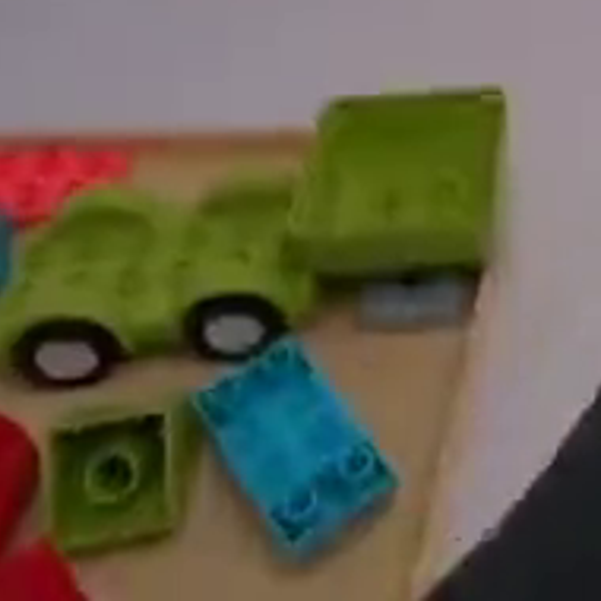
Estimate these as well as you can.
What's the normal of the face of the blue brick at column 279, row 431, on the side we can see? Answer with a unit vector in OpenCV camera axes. x=-0.19, y=-0.64, z=-0.75
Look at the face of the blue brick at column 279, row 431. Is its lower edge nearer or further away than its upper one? nearer
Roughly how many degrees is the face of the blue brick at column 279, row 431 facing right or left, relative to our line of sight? left by 14 degrees
